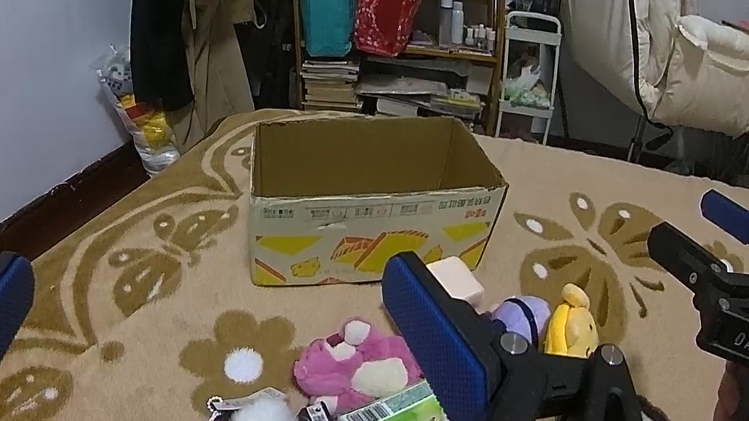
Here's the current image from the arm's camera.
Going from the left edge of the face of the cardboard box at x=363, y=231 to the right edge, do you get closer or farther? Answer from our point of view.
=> Farther
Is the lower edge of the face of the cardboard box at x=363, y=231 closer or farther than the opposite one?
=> Farther
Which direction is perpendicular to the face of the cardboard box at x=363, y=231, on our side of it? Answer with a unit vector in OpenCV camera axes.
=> x=0.22, y=0.65, z=-0.73
